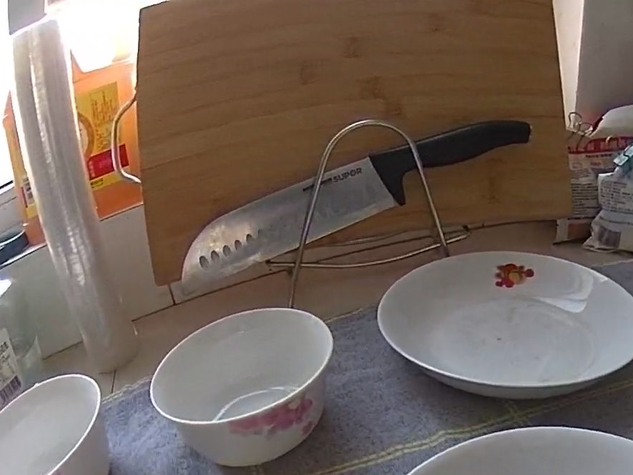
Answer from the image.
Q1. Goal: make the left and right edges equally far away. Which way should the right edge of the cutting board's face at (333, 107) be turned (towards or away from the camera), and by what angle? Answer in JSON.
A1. {"turn": "towards", "degrees": 4}

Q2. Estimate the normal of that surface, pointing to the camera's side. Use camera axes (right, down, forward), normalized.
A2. [0.04, -0.04, -1.00]

